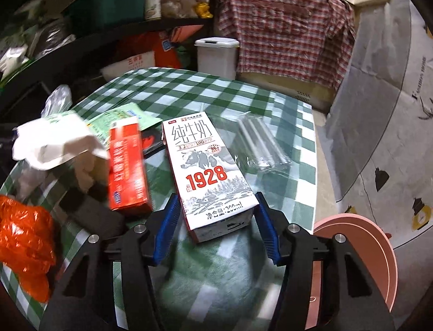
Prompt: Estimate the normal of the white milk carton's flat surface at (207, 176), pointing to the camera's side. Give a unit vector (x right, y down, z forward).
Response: [-0.01, -0.63, -0.77]

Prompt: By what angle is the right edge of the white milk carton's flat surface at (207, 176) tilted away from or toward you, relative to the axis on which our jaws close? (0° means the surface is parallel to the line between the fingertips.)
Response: 1° toward

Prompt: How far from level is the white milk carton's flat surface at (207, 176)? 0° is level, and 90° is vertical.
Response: 4°

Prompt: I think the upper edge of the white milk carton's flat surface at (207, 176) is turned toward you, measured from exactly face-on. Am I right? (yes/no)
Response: no

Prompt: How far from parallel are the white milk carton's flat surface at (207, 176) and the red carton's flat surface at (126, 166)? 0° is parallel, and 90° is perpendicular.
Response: 12°

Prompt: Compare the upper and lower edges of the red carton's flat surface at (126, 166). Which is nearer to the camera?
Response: lower

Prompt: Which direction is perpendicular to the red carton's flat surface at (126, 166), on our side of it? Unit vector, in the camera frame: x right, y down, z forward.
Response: [0.19, -0.55, -0.81]

